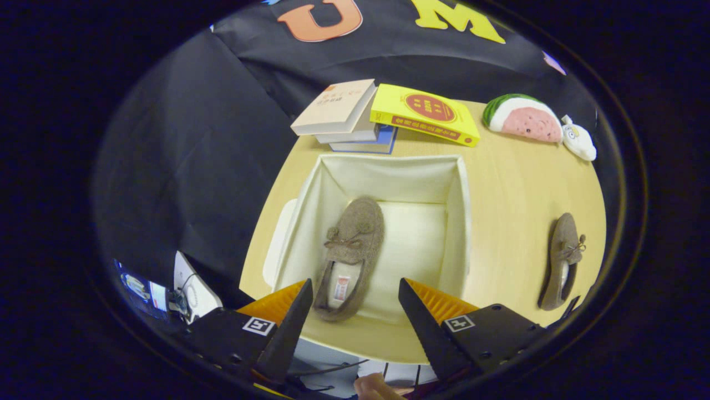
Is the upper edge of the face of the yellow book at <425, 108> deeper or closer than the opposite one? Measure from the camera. deeper
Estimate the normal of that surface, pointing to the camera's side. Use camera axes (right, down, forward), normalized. (0.01, -0.36, -0.93)
